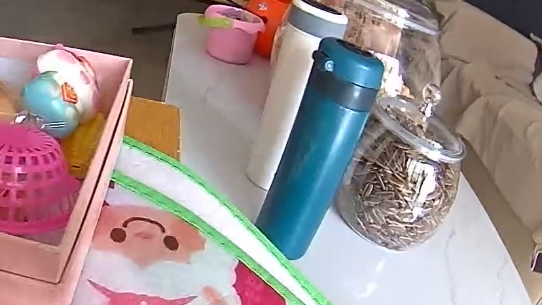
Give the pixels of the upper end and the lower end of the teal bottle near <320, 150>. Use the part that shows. <356, 45> and <275, 251>
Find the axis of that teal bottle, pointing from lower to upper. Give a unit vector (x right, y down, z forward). (0.31, -0.83, -0.45)
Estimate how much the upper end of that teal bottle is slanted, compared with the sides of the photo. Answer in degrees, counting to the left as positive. -21
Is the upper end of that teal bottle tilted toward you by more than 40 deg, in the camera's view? no
